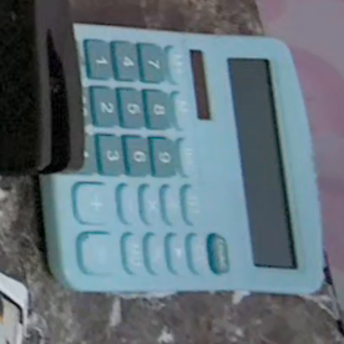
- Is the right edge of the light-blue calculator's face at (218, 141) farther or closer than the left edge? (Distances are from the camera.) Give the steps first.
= Normal (right, down, forward): x=0.82, y=0.00, z=-0.57
Result: Farther
